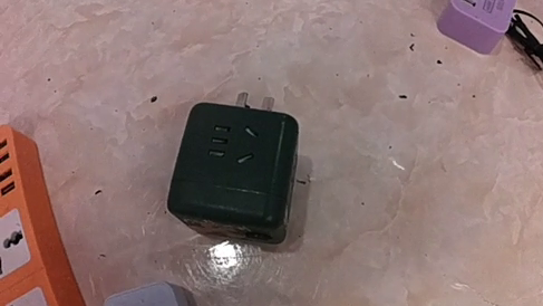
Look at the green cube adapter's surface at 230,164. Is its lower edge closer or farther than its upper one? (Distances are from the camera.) closer
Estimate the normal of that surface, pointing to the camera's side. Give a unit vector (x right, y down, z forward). (-0.06, -0.36, -0.93)
